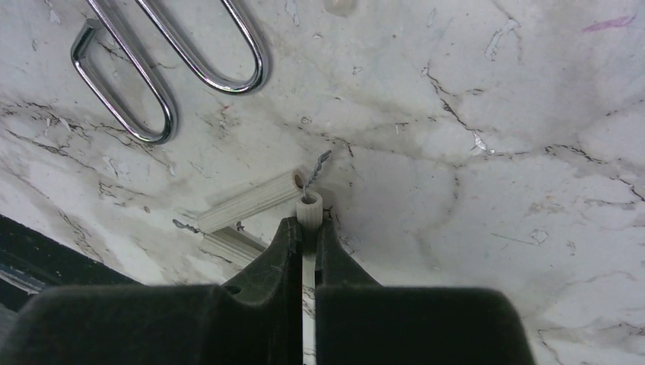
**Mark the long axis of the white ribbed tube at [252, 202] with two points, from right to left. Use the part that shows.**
[303, 179] and [198, 226]

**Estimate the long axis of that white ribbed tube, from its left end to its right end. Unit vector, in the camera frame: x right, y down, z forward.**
x=0.83, y=-0.35, z=-0.43

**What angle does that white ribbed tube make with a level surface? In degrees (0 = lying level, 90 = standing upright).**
1 degree

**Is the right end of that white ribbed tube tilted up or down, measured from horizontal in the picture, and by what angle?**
up by 24 degrees

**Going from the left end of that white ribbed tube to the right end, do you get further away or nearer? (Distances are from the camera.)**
nearer

